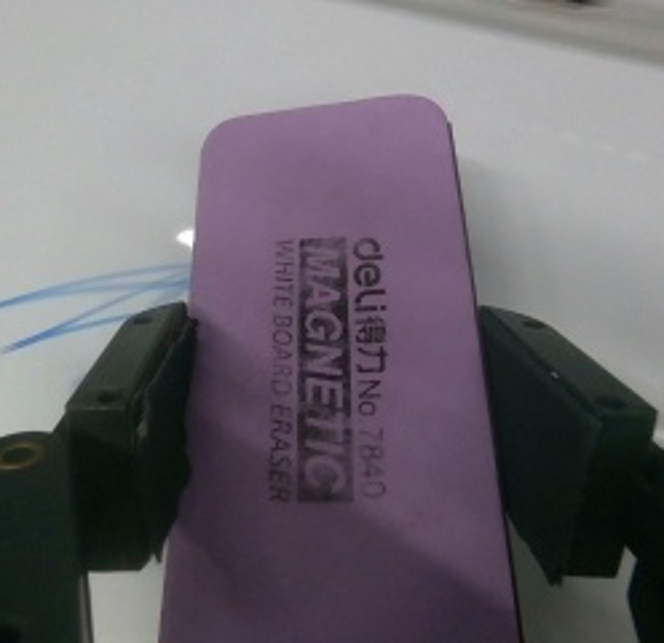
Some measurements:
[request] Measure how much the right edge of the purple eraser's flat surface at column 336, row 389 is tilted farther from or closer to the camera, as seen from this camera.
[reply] Closer by 4°
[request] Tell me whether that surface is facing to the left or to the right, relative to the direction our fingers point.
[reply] Left
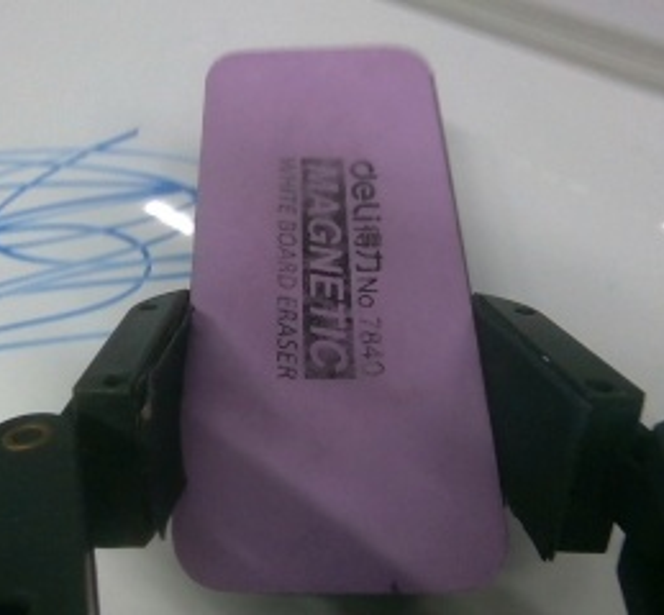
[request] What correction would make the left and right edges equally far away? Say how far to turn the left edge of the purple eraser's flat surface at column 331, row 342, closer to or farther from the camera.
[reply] Turn it farther from the camera by 3°
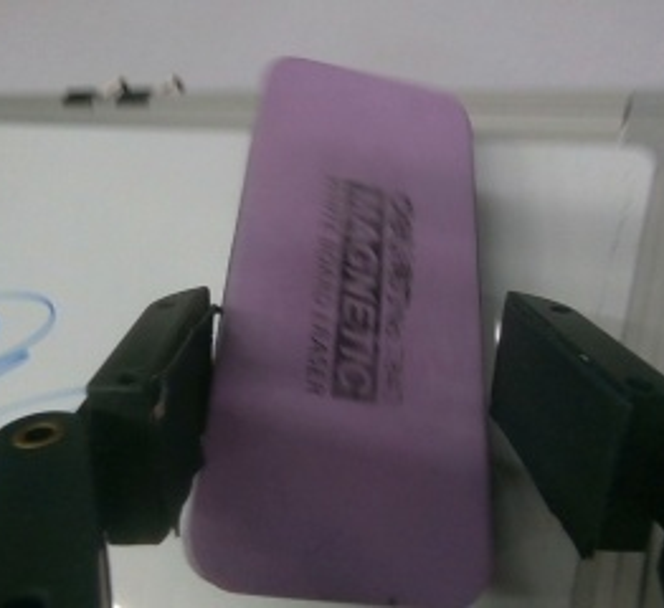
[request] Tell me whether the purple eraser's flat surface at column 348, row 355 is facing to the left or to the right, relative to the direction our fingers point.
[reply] Right
